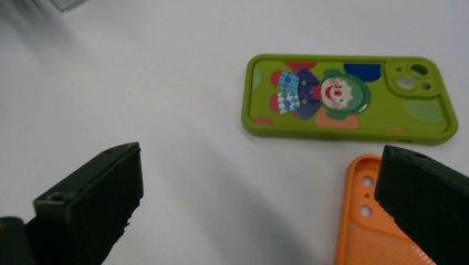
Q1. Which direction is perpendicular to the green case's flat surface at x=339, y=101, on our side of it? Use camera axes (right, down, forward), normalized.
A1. x=-0.09, y=-0.45, z=-0.89

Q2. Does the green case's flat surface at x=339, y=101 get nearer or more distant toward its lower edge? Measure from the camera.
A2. nearer

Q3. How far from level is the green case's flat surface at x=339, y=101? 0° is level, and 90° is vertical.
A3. 1 degree

